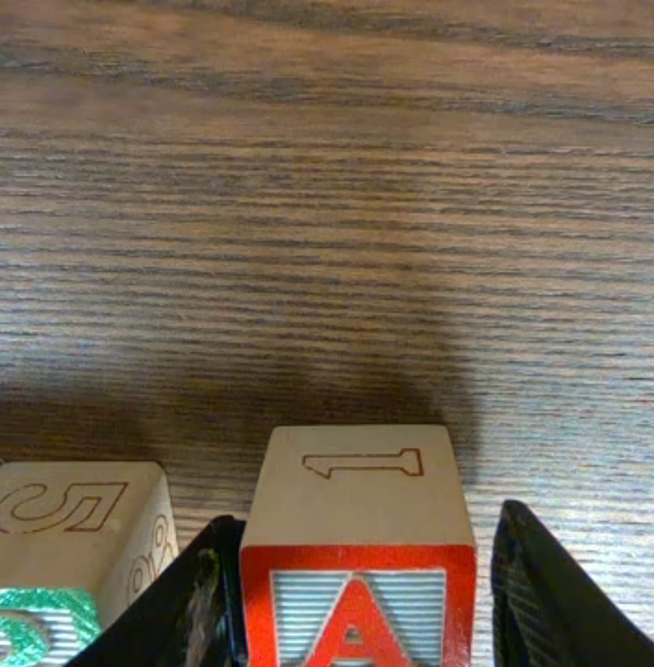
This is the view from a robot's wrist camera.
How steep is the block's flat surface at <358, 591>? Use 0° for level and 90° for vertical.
8°
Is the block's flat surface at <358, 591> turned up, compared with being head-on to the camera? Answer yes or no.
no
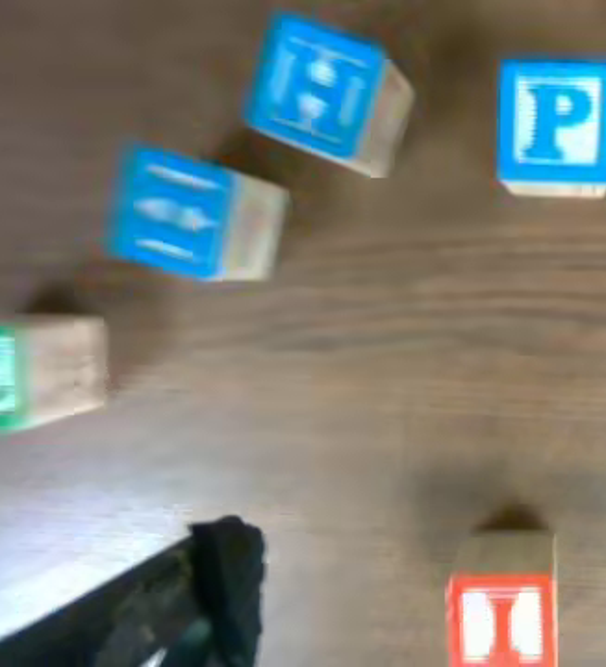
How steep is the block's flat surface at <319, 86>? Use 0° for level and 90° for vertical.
0°
